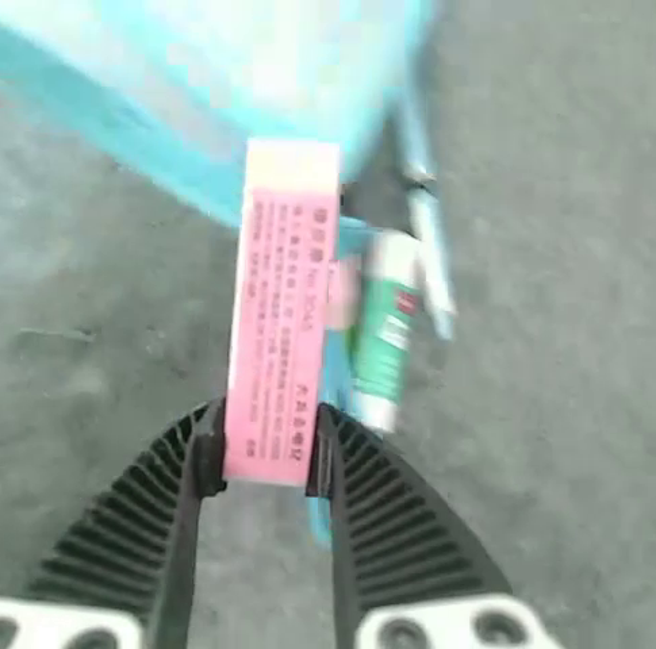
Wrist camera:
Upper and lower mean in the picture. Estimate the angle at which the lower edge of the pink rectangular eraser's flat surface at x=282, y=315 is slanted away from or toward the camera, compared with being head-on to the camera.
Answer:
away by 6°
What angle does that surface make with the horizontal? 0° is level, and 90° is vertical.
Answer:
22°
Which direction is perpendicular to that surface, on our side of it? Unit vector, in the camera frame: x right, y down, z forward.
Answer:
[0.04, 0.12, -0.99]
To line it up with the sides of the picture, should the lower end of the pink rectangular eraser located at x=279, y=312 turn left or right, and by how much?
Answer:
turn it right by 5°
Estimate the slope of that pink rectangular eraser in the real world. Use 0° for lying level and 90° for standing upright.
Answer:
21°
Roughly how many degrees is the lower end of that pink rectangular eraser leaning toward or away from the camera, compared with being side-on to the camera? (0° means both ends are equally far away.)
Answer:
away by 7°
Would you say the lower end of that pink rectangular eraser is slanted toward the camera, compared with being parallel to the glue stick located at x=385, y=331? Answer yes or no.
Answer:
no
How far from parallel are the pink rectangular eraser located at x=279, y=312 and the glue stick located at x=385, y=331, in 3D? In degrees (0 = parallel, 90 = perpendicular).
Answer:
17°
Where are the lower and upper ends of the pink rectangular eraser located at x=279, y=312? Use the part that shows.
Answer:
x=264, y=483 and x=294, y=140
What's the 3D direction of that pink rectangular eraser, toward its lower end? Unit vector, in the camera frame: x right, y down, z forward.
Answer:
[-0.10, 0.99, 0.12]
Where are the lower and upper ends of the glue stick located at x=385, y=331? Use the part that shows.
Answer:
x=373, y=431 and x=397, y=230
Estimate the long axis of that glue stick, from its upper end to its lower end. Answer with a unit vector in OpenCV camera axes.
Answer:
[-0.14, 0.98, -0.17]
